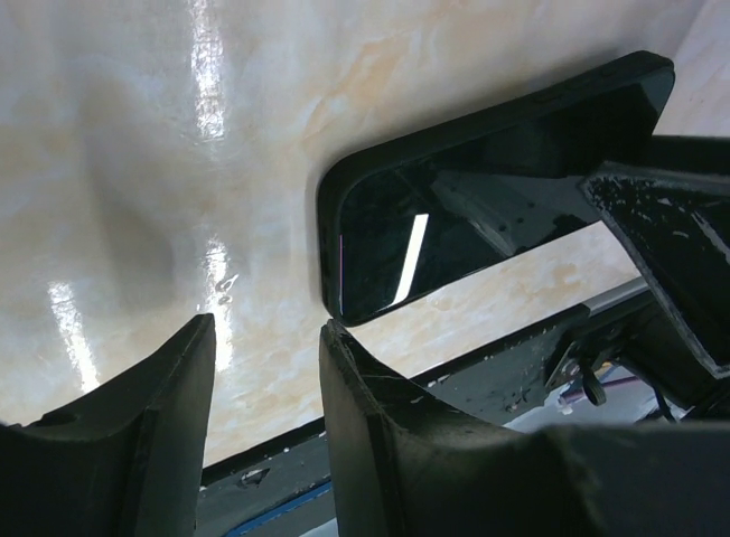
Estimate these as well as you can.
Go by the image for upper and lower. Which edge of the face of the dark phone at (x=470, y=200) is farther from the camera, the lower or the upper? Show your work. Normal (right, down, forward): [0.55, 0.59, -0.59]
Result: The lower edge
